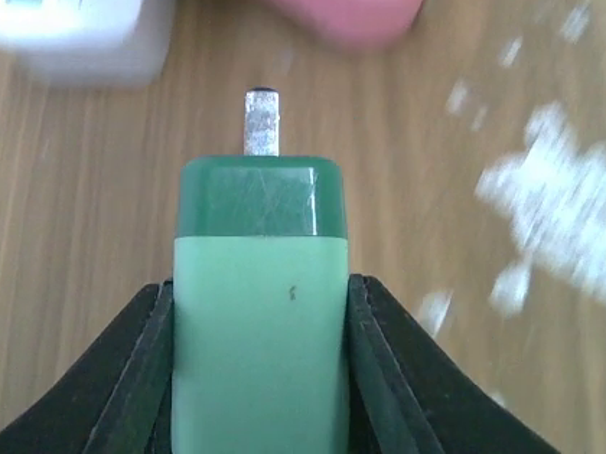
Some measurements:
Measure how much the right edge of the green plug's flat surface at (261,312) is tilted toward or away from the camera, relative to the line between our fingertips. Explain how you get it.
Normal (right, down, forward): (0.05, -0.10, -0.99)
Line between the fingertips: (1.00, -0.02, 0.07)
Result: Toward by 1 degree.
